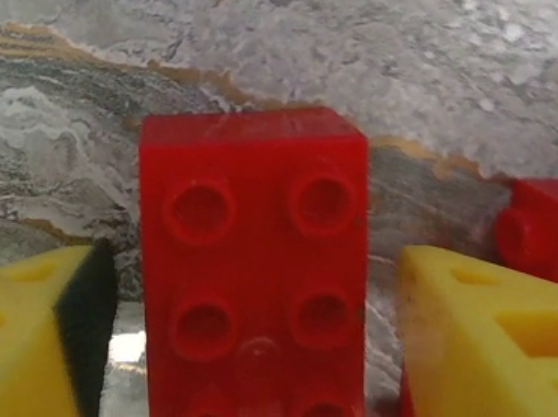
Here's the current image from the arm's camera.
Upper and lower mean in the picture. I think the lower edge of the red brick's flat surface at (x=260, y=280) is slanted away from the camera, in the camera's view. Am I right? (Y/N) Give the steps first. Normal (right, down, forward): [0.16, 0.35, -0.92]
Result: Y
